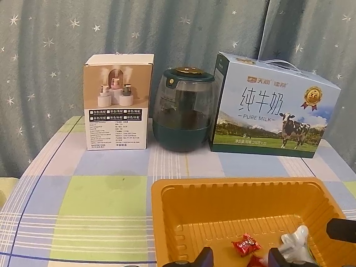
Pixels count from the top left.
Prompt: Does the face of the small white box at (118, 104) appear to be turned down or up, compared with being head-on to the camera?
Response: down

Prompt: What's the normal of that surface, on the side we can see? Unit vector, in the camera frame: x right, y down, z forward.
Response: (0.09, 0.44, -0.89)

